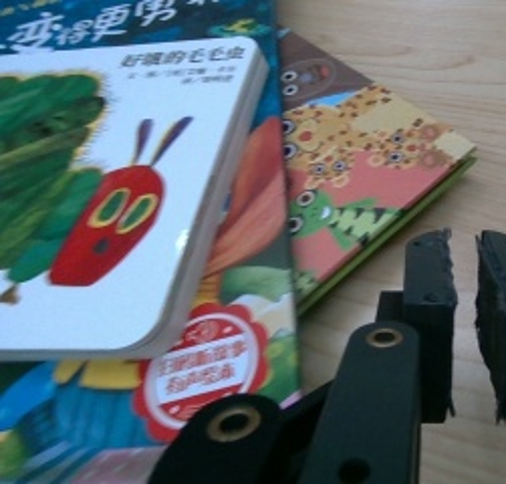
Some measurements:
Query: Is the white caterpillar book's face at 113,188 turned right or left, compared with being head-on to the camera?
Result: left
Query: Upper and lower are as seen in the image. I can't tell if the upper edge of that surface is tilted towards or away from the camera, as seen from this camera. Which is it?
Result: away
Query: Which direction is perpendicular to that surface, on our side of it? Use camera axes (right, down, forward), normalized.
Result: (-0.41, -0.50, -0.77)
